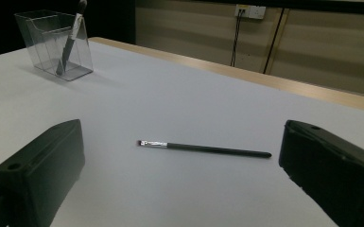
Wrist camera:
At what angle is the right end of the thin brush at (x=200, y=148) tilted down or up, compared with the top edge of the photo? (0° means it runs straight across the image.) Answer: Down by 5 degrees.
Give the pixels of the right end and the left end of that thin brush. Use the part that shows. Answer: (x=271, y=155) and (x=137, y=142)
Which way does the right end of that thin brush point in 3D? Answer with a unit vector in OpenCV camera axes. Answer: x=1.00, y=0.08, z=-0.02
